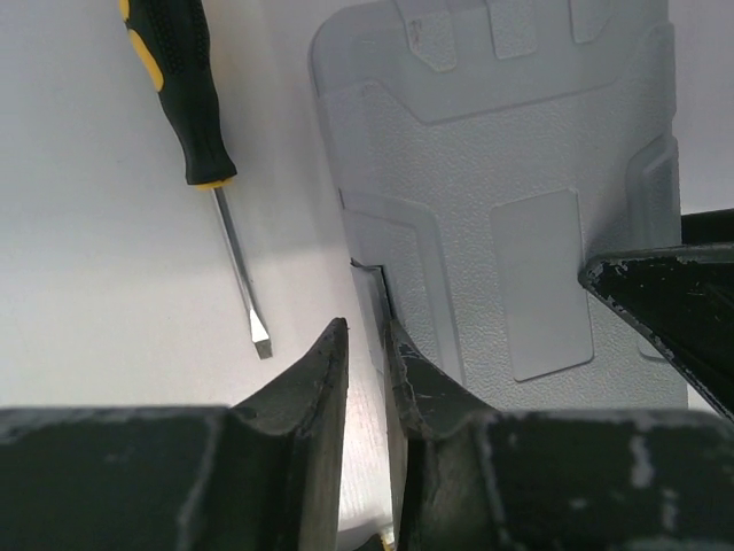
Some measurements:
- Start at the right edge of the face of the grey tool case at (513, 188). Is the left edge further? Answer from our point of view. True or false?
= False
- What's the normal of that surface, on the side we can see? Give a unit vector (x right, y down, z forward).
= [0.16, 0.21, -0.96]
